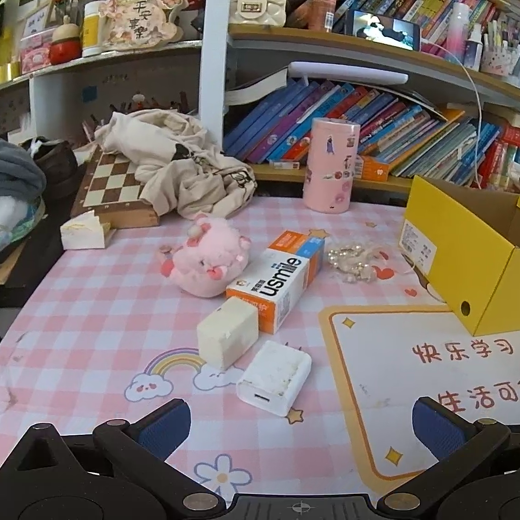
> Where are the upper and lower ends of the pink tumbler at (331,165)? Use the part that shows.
(336,119) and (325,212)
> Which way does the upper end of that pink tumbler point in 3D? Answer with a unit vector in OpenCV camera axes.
[0.01, -0.88, -0.48]
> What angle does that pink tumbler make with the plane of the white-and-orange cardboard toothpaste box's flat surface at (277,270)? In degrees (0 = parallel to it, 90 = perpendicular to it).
88 degrees
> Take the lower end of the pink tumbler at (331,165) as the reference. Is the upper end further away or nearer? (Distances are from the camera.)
Nearer
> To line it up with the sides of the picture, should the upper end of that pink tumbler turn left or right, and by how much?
Turn it left by 6 degrees
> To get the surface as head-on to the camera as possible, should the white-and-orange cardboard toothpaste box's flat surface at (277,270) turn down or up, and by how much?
Turn it down by 58 degrees
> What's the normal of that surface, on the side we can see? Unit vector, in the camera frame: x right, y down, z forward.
[0.03, -0.86, -0.51]
